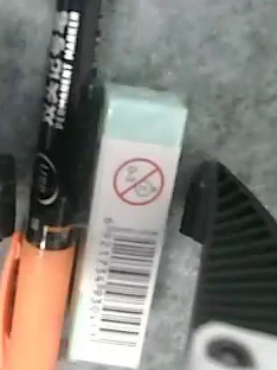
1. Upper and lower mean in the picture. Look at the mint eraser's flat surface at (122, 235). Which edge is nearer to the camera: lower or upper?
upper
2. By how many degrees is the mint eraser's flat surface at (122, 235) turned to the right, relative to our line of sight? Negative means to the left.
4
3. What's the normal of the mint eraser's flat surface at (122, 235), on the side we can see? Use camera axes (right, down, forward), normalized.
[0.10, 0.39, -0.92]
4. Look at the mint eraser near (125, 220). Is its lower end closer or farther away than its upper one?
farther away
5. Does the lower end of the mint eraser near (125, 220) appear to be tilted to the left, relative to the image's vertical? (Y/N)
Y
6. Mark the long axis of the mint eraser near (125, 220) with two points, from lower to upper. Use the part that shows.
(101, 369) and (146, 88)
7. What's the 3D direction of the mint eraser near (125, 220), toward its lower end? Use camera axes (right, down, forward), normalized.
[-0.17, 0.91, 0.37]
